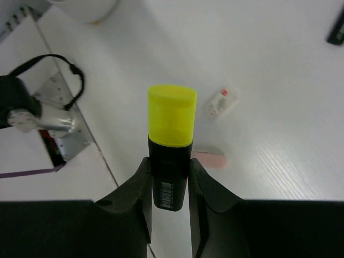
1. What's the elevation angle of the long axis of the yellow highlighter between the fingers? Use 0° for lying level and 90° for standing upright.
32 degrees
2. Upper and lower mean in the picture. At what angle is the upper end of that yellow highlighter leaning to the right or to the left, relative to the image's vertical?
2 degrees right
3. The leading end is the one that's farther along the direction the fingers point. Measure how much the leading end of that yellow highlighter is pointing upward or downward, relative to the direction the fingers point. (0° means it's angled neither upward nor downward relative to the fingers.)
72 degrees up
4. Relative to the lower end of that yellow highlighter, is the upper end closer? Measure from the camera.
yes
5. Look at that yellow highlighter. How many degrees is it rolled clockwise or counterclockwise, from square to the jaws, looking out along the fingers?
3 degrees CW
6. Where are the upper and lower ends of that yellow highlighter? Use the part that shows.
(173,84) and (168,210)
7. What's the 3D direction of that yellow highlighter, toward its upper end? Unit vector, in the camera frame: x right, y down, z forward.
[0.03, -0.86, -0.50]
